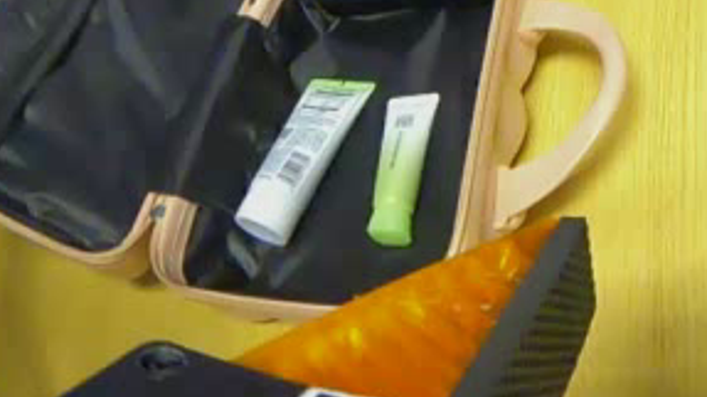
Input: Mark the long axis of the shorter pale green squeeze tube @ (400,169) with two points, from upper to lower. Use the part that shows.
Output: (415,90) and (387,247)
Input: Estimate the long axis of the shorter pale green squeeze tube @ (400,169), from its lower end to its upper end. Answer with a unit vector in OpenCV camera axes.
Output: x=0.19, y=-0.82, z=0.54
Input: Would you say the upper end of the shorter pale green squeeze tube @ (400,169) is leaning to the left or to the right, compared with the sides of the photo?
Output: right
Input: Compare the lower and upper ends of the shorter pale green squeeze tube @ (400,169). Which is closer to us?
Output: lower
